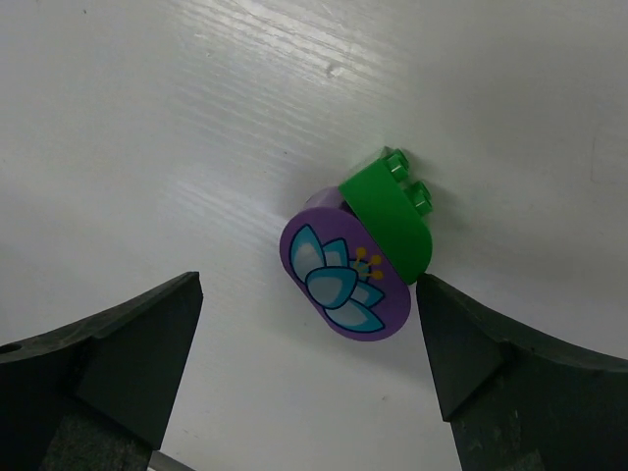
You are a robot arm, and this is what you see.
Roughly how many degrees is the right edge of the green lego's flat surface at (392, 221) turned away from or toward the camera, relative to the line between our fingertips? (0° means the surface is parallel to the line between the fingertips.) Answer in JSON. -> {"direction": "toward", "degrees": 12}
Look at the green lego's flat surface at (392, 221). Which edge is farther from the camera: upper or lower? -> the lower edge
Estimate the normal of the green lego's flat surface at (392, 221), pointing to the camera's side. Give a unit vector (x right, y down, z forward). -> [-0.23, 0.35, -0.91]
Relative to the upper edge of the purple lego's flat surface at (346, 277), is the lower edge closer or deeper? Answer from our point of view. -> deeper
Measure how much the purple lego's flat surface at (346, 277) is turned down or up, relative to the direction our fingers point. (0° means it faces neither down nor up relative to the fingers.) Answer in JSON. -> {"direction": "up", "degrees": 29}
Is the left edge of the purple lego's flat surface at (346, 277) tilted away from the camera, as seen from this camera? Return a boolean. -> true
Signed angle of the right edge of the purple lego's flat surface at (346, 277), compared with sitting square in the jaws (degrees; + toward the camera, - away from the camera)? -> 12
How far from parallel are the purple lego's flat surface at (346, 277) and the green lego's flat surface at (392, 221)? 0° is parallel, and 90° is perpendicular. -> 1°
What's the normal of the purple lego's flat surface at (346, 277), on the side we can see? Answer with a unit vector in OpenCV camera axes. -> [-0.24, 0.36, -0.90]
